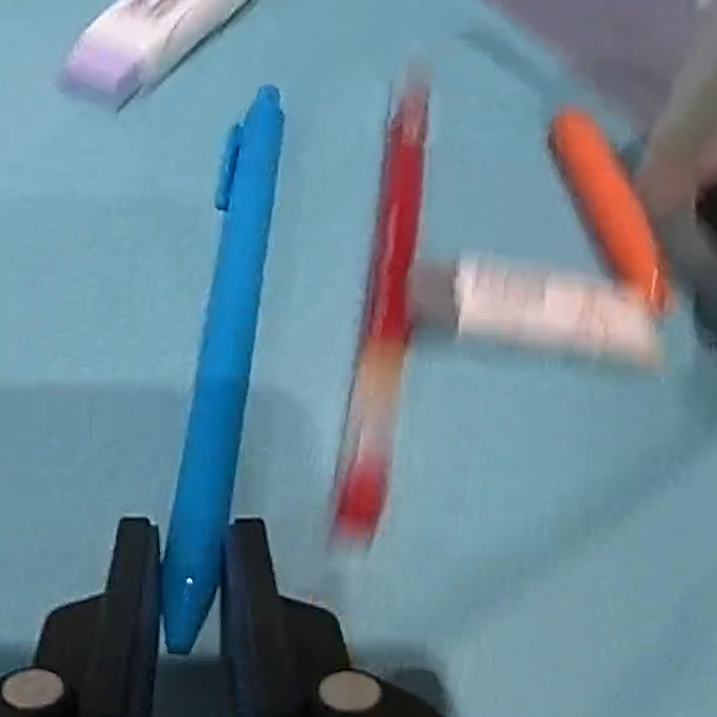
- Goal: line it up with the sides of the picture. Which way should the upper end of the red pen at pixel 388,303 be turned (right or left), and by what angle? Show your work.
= Ends: upper 412,66; lower 351,539
Result: turn it 7° left
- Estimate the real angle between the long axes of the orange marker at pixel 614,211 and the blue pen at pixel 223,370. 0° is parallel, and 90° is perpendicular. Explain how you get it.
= Ends: lower 661,314; upper 560,110
Axis, upper to lower (right, down, forward): [0.15, 0.83, -0.54]
Other ends: upper 264,85; lower 179,654
Other axis, lower to upper: [0.02, -0.81, 0.58]
Result: 10°
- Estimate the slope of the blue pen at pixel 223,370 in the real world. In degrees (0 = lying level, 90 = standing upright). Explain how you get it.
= Ends: upper 264,85; lower 179,654
Axis, lower to upper (right, down, forward): [0.02, -0.81, 0.58]
Up: [0.19, -0.55, -0.81]
Result: 1°
